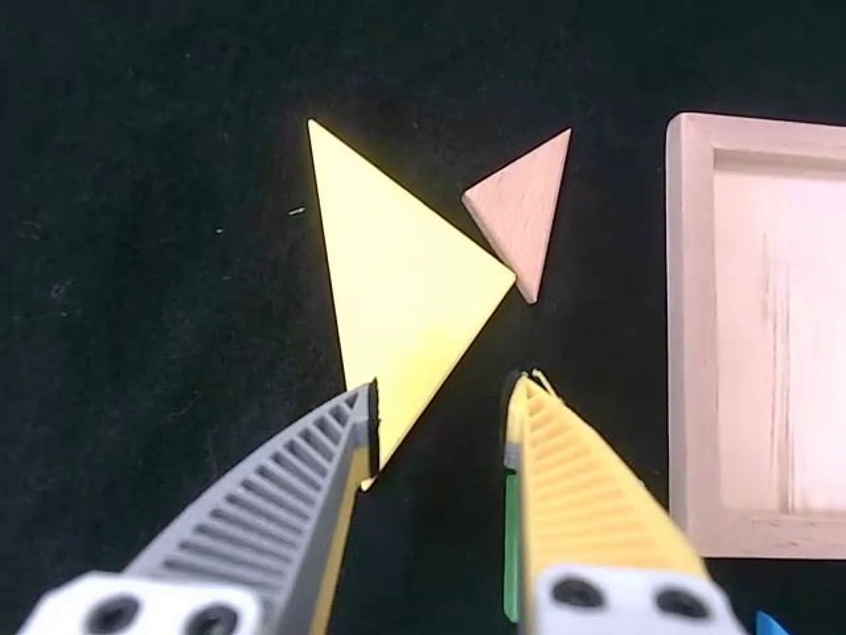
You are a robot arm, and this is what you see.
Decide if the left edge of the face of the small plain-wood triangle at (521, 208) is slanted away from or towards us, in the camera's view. Towards us
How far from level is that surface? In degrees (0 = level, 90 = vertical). 1°
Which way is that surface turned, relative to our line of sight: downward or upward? Upward
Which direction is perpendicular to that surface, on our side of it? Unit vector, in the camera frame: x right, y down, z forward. (0.12, -0.10, -0.99)
